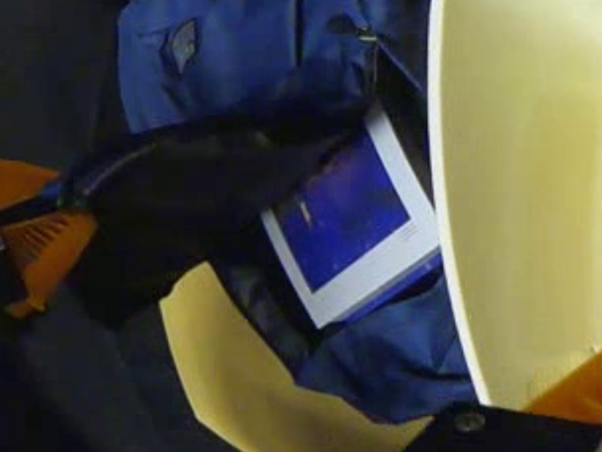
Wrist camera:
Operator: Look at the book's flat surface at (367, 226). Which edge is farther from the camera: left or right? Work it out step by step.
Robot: Normal (right, down, forward): [-0.76, 0.06, -0.65]
Result: Left.
